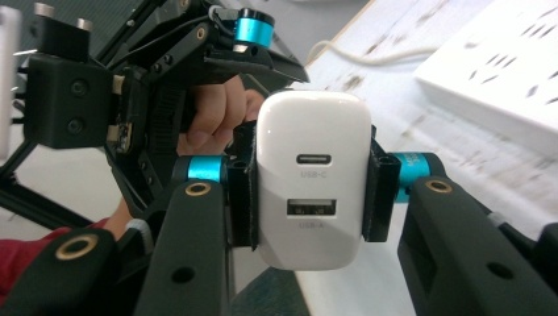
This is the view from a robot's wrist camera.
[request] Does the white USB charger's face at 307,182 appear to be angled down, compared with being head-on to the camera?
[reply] yes
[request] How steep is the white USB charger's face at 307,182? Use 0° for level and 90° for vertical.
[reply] 71°
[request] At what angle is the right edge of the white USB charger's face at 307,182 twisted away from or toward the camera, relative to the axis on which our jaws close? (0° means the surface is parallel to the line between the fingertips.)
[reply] 1° toward
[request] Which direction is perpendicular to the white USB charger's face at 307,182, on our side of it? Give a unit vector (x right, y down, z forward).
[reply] x=-0.02, y=0.18, z=-0.98
